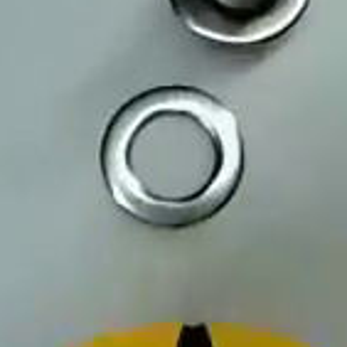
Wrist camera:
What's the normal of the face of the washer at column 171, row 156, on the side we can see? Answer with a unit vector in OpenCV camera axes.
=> (-0.01, -0.07, -1.00)
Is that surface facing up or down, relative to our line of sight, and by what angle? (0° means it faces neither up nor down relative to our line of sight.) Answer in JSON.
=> {"direction": "up", "degrees": 6}
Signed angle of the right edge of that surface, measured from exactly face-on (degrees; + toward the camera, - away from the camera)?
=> 1
